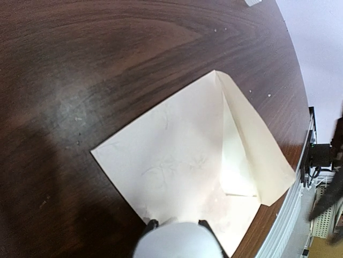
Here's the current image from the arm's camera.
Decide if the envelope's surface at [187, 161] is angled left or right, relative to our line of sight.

Right.

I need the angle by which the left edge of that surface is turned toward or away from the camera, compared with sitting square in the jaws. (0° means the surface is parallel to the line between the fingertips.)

Toward the camera by 39°.

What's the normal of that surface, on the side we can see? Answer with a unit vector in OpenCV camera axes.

[0.61, -0.07, -0.79]

